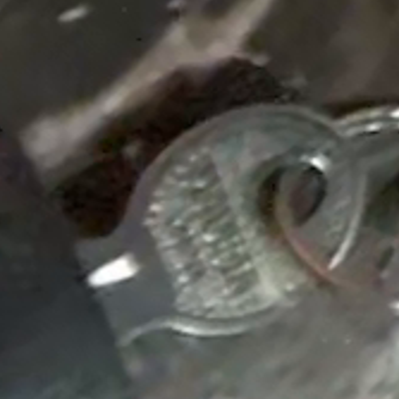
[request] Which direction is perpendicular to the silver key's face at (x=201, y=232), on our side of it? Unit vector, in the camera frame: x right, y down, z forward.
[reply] [0.35, 0.04, -0.93]
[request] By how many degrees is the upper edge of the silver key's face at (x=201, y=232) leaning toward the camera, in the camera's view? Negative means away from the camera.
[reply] 3
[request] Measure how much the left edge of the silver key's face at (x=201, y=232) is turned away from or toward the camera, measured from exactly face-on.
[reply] Toward the camera by 21 degrees.
